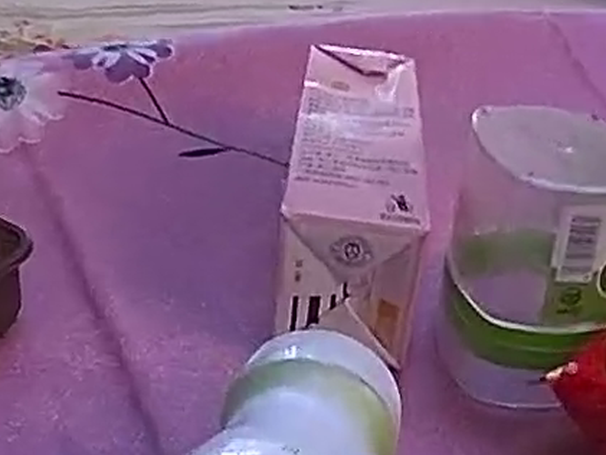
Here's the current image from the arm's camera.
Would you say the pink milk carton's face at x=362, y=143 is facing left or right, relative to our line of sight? right
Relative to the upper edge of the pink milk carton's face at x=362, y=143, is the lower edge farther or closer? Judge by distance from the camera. closer
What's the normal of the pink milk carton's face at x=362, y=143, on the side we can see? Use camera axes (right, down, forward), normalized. [0.09, -0.84, -0.53]
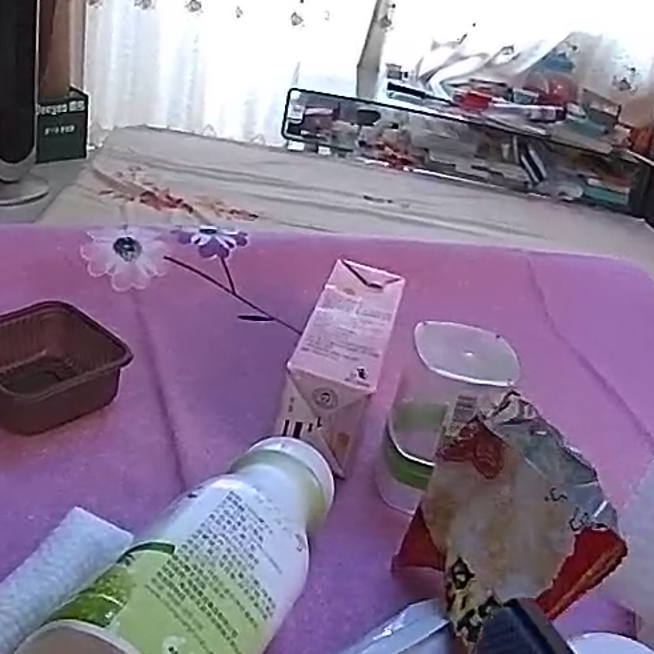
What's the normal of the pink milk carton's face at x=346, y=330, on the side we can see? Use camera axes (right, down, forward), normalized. [0.21, -0.86, -0.46]
